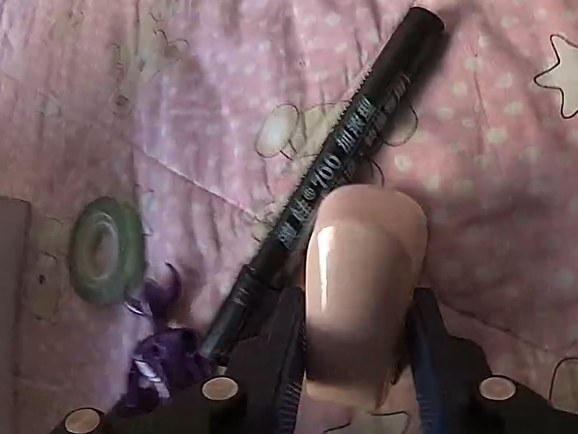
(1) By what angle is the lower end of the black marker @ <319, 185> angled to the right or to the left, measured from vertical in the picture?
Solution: 33 degrees to the left.
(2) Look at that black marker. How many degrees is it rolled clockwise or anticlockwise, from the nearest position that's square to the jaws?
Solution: 34 degrees clockwise.
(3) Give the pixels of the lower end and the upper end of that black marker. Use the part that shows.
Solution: <208, 358> and <434, 14>
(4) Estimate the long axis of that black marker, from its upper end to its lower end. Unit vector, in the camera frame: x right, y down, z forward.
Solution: x=-0.54, y=0.83, z=0.13
